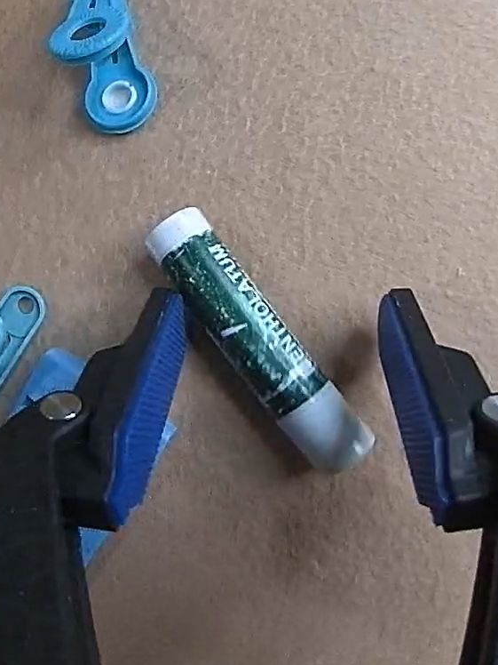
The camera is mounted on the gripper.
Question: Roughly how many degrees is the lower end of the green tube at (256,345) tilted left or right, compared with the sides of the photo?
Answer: 39° right

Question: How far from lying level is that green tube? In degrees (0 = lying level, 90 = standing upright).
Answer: 1°

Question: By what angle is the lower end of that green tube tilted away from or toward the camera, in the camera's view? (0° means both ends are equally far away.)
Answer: 1° toward

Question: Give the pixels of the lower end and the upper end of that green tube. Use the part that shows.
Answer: (356,463) and (162,221)

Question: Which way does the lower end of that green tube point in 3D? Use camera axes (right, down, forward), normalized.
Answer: [0.61, 0.79, -0.04]

